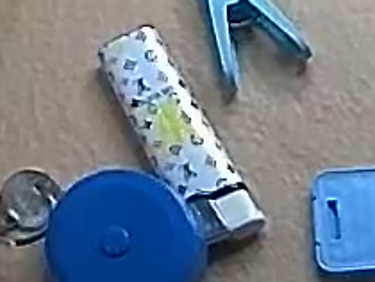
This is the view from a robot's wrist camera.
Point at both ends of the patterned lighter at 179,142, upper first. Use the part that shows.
117,37 and 246,243
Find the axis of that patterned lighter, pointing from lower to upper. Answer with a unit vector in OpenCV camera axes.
x=-0.45, y=-0.79, z=0.43
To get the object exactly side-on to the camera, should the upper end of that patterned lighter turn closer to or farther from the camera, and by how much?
Turn it closer to the camera by 26 degrees.
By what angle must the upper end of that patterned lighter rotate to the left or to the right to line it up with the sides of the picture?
Turn it right by 32 degrees.
